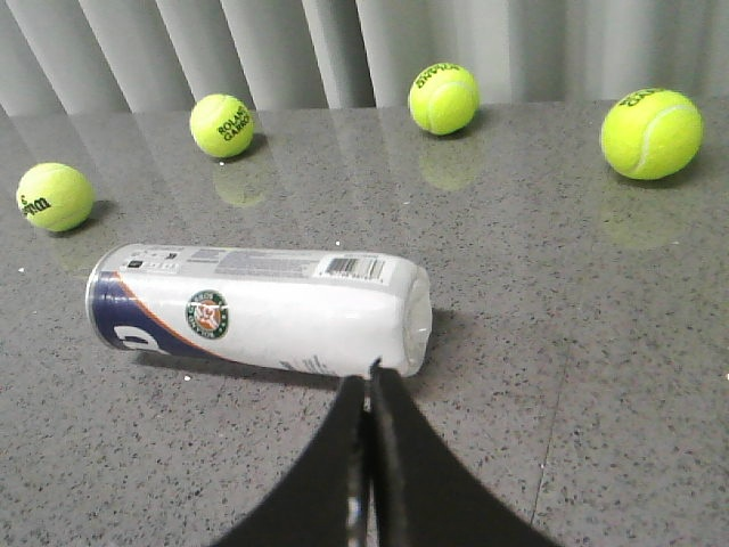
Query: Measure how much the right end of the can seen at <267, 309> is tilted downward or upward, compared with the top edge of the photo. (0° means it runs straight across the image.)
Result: Downward by 3°.
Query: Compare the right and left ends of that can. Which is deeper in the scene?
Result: The left end.
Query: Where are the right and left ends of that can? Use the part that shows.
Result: <431, 318> and <85, 298>
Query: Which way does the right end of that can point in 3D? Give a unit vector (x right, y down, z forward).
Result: (0.94, 0.03, -0.33)
